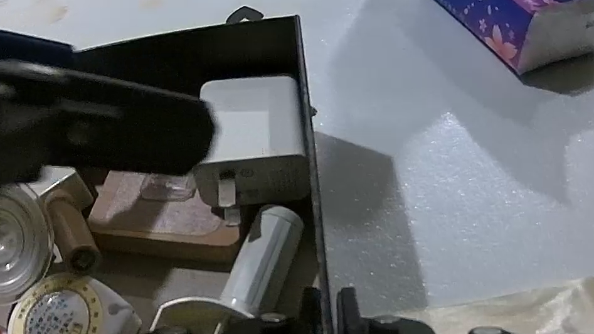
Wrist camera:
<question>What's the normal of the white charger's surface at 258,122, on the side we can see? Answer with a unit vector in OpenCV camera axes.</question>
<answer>x=-0.04, y=-0.66, z=-0.75</answer>
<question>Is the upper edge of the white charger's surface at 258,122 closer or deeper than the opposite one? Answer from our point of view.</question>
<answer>deeper</answer>
